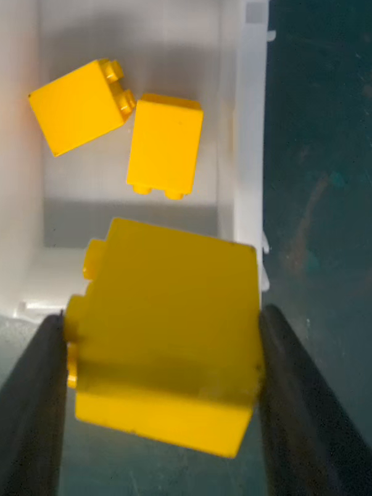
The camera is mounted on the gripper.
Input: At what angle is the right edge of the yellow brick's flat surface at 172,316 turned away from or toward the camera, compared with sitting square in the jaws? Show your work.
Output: Normal (right, down, forward): (0.10, -0.47, -0.88)
Line between the fingertips: (1.00, -0.02, 0.09)
Result: Away from the camera by 1 degree
